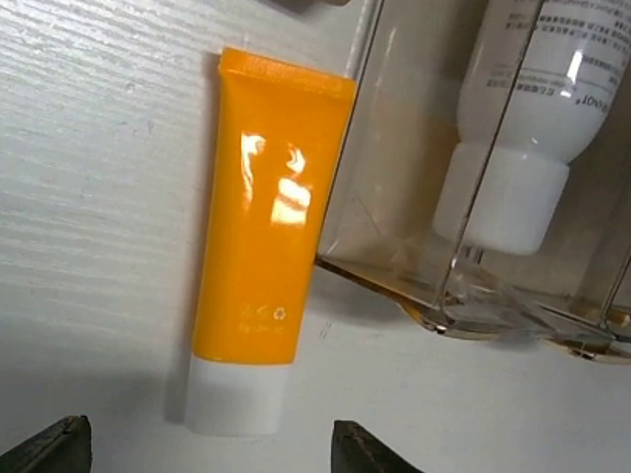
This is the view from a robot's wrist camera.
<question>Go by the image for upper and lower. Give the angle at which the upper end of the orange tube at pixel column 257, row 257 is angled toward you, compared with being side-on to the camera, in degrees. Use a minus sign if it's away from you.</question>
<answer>4</answer>
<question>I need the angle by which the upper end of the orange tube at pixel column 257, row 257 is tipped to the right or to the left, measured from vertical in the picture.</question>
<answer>To the right by 10 degrees.</answer>
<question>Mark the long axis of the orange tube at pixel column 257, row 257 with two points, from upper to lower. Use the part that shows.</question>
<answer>column 291, row 56 and column 227, row 438</answer>
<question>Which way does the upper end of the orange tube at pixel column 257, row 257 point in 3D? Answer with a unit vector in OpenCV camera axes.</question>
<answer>[0.18, -0.98, -0.02]</answer>
